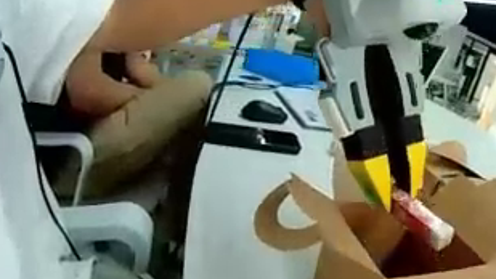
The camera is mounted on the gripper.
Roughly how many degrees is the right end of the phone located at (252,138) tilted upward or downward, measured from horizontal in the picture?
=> 8 deg down
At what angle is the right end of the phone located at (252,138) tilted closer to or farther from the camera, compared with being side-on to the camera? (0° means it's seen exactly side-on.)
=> 2 deg farther
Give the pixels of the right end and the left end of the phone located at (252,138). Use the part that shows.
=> (300,144) and (205,131)
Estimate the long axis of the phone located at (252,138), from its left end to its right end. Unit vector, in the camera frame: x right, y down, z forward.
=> (0.99, 0.14, 0.02)
